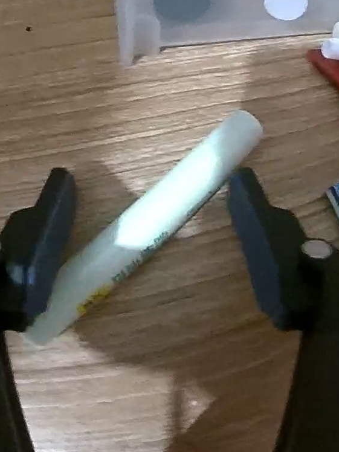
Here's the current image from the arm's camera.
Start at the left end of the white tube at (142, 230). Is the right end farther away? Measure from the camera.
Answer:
Yep.
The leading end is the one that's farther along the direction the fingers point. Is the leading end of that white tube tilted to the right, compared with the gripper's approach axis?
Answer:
Yep.
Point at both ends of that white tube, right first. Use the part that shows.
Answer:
(253, 116) and (23, 334)
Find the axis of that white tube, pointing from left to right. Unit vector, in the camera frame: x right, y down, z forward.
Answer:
[0.69, -0.70, 0.19]
